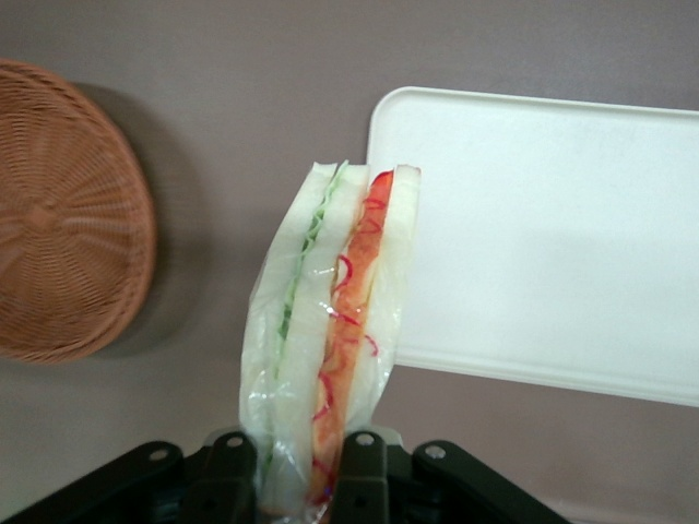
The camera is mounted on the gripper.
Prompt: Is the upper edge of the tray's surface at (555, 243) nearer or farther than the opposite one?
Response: Nearer

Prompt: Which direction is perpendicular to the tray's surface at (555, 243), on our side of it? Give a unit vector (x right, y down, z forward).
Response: [-0.13, 0.21, -0.97]

